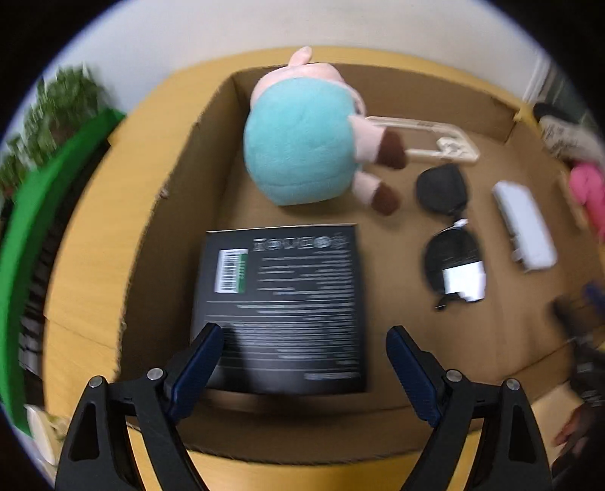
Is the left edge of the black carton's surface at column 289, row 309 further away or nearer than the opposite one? Further away
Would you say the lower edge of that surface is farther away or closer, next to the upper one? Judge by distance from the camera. Closer
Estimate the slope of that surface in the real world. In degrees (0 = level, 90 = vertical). 2 degrees
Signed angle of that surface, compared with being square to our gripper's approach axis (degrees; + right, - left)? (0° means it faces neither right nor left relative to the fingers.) -7
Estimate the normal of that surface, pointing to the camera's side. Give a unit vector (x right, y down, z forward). [-0.08, -0.48, -0.87]
